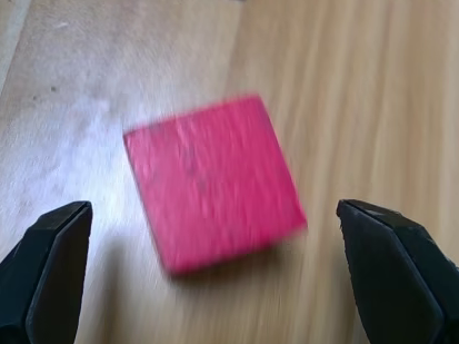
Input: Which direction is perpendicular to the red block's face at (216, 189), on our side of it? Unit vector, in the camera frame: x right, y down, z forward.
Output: [0.16, -0.28, -0.95]
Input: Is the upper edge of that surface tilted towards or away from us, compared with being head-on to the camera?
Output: away from us
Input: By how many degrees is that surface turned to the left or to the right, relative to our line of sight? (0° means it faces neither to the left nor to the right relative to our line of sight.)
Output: 8° to the right
